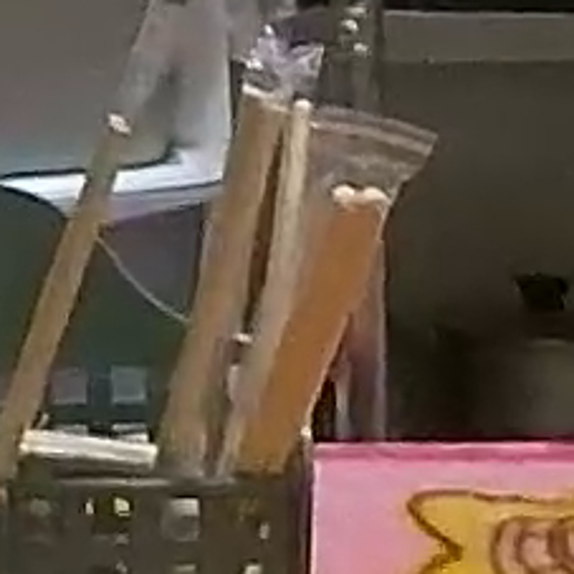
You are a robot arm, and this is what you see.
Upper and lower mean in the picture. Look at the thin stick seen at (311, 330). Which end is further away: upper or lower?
the lower end
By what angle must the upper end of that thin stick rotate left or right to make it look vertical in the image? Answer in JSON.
{"turn": "left", "degrees": 22}
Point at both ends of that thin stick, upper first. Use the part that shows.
(369, 184) and (252, 474)
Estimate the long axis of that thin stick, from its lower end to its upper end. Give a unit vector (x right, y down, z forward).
(0.30, -0.77, -0.56)
